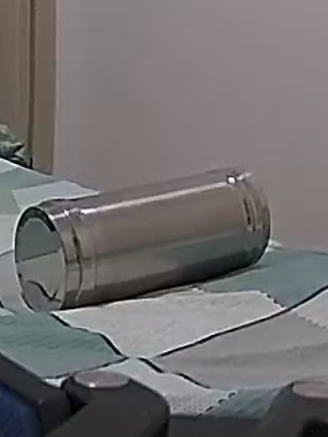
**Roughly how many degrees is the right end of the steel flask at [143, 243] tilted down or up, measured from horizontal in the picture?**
up by 11°

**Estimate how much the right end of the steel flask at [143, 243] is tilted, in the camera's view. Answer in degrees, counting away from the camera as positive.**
33

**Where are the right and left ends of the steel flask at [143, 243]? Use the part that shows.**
[270, 216] and [15, 268]

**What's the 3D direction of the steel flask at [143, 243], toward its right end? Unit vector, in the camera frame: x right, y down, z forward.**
[0.82, -0.14, 0.56]

